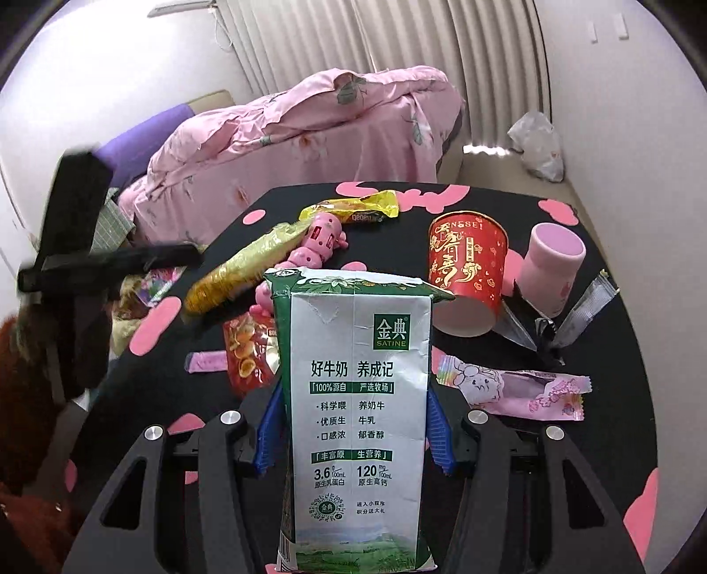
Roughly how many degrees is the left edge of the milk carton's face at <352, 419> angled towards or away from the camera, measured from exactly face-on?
9 degrees towards the camera
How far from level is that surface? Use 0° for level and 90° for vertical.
36 degrees
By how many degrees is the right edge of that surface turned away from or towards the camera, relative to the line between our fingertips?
9 degrees away from the camera
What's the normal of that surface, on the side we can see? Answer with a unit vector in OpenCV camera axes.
(0.15, -0.25, -0.96)
